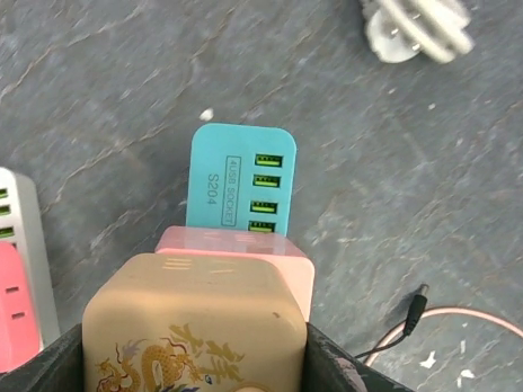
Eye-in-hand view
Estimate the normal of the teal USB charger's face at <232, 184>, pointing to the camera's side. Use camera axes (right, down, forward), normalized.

(0.14, 0.07, -0.99)

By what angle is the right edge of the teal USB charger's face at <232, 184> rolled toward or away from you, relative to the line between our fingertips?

1 degree away from me

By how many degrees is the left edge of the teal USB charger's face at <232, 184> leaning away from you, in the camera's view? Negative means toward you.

-5

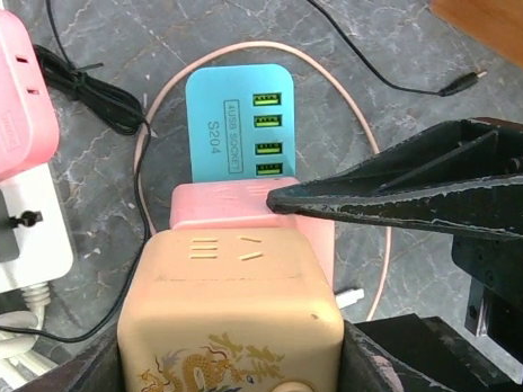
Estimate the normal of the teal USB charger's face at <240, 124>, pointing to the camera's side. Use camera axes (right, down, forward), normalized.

(0.12, 0.20, -0.97)

